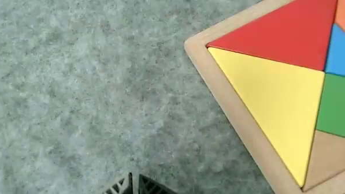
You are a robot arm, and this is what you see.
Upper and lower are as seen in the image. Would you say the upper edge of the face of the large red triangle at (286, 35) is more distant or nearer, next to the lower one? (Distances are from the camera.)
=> more distant
